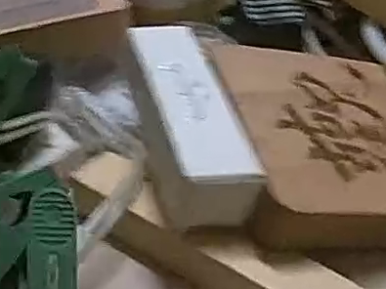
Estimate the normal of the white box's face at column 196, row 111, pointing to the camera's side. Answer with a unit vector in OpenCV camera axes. x=0.19, y=-0.73, z=-0.65
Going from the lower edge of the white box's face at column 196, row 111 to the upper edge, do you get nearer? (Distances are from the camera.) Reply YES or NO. NO
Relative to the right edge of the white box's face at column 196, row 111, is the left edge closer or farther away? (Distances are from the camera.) Closer.
